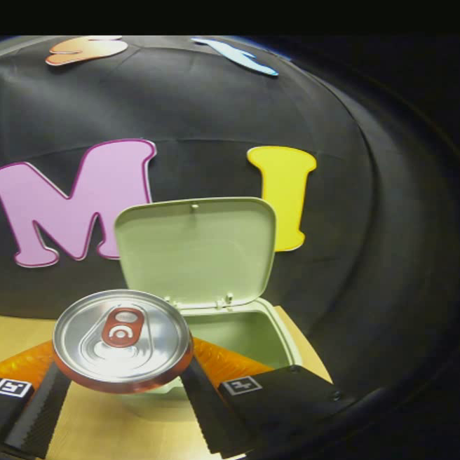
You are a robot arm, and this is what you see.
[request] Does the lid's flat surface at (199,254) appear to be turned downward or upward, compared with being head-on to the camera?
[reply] Down
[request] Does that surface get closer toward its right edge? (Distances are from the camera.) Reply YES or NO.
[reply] NO
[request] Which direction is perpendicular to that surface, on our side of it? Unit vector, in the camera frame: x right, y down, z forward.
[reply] x=0.27, y=0.31, z=-0.91
